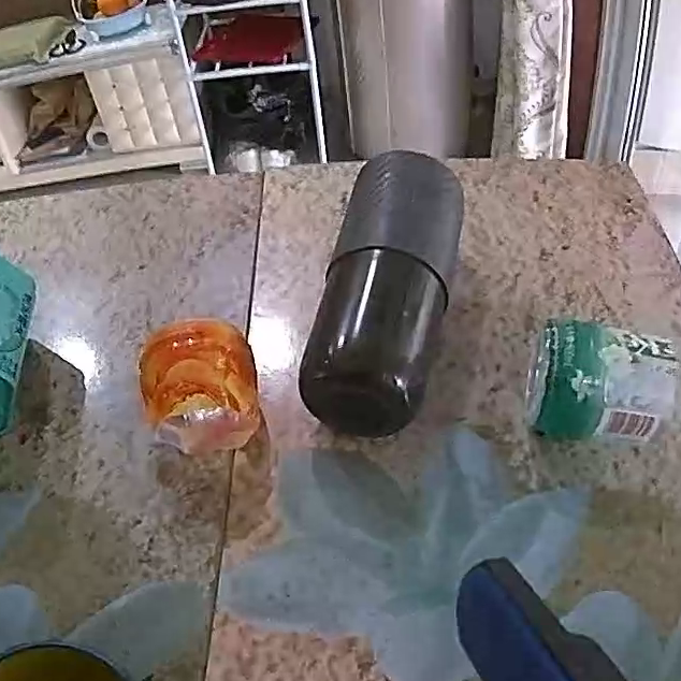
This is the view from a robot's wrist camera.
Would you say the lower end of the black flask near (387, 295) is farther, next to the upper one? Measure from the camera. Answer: Nope
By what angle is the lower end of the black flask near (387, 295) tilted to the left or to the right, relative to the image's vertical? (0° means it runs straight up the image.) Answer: 14 degrees left
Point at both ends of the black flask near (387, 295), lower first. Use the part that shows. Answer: (349, 437) and (419, 152)
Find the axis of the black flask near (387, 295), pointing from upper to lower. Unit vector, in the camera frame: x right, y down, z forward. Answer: x=-0.25, y=0.84, z=-0.48
